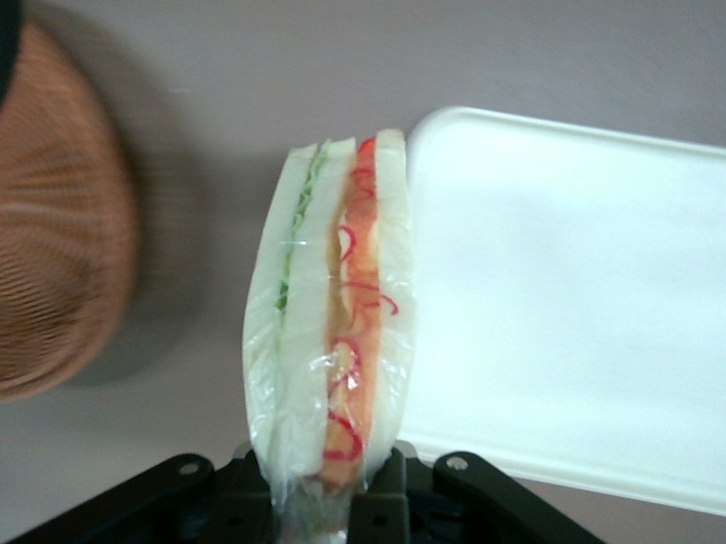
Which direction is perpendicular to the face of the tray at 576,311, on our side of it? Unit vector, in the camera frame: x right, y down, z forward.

x=-0.10, y=0.28, z=-0.96

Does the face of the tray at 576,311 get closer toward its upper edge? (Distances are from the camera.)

Yes.

